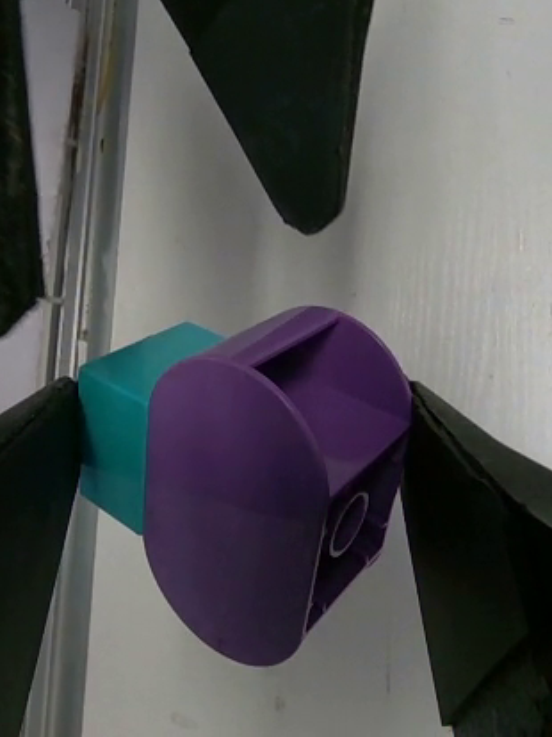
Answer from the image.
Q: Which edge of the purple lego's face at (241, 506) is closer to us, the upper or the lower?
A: the upper edge
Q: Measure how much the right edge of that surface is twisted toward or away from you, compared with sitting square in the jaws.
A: toward me by 32°
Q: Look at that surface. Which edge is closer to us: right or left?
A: the right edge
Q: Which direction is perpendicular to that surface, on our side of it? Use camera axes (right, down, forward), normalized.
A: x=-0.53, y=0.25, z=-0.81
